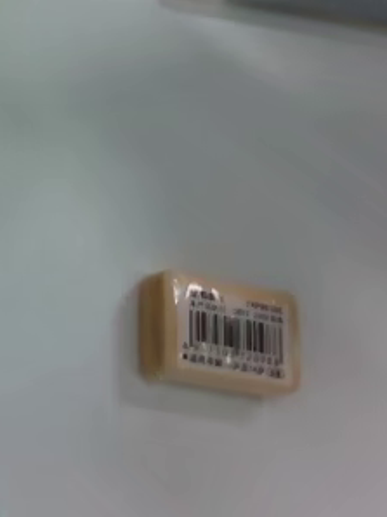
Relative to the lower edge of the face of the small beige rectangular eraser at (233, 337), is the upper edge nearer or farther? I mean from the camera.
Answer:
farther
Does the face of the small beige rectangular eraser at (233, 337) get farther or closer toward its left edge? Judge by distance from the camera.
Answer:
closer
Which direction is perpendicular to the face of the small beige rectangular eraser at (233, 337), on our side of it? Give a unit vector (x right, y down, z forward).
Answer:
(0.50, -0.22, -0.84)
